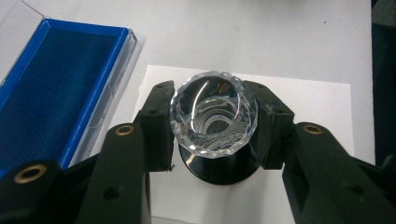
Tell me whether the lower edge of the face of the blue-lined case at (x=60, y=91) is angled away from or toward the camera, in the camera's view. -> toward
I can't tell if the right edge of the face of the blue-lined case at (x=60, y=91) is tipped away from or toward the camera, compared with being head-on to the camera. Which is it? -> toward
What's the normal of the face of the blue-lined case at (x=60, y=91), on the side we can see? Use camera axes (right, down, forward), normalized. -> [-0.12, -0.35, -0.93]
